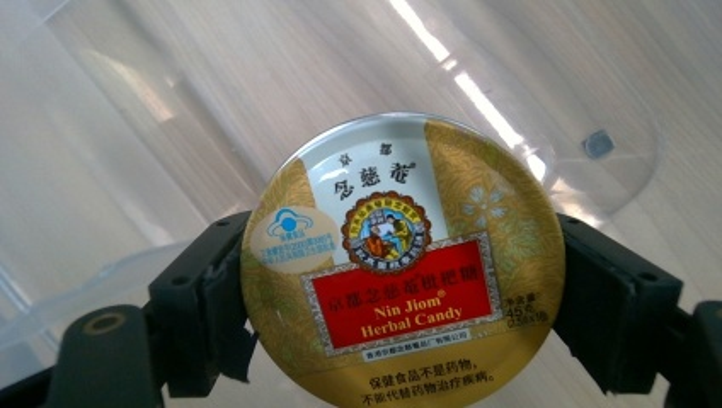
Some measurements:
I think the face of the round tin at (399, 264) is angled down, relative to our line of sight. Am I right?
yes

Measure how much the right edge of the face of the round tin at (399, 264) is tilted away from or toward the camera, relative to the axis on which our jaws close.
1 deg toward

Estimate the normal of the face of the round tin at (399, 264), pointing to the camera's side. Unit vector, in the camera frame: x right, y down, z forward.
[-0.02, 0.23, -0.97]

